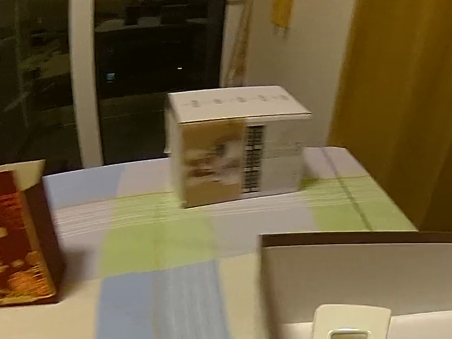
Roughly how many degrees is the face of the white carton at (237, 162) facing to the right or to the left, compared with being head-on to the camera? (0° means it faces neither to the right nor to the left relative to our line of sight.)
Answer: To the right by 17°.
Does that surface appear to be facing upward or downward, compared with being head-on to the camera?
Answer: Downward.
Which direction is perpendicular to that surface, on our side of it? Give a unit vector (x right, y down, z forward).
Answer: [0.24, 0.46, -0.85]
